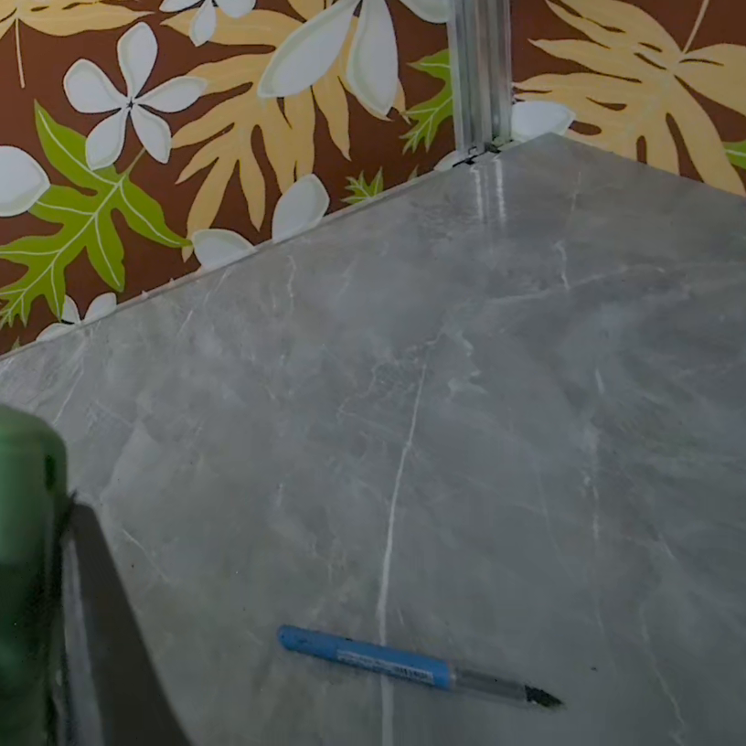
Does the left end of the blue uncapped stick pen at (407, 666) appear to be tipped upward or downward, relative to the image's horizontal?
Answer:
upward
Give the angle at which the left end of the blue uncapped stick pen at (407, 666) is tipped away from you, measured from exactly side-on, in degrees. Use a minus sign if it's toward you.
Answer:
1
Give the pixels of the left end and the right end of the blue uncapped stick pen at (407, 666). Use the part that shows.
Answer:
(278, 635) and (563, 704)
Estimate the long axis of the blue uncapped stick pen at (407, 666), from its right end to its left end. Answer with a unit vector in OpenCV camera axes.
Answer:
x=-1.00, y=0.03, z=0.02
